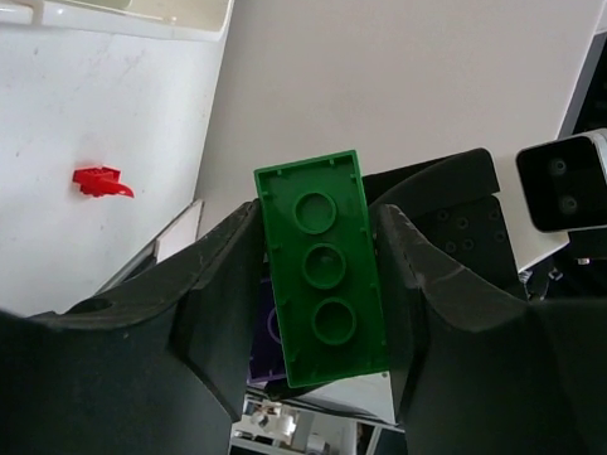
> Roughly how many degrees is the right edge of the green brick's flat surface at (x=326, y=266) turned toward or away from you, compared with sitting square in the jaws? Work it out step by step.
Normal (right, down, forward): x=-0.07, y=-0.11, z=-0.99
Line between the fingertips: x=1.00, y=0.00, z=-0.09
Result: 1° away
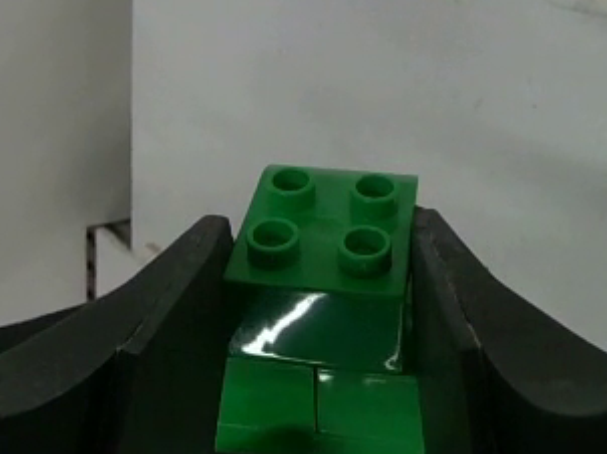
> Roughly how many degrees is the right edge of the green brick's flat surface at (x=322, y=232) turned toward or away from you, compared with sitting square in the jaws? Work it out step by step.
Normal (right, down, forward): x=-0.04, y=-0.75, z=-0.66
Line between the fingertips: x=1.00, y=-0.01, z=-0.07
Result: 1° away
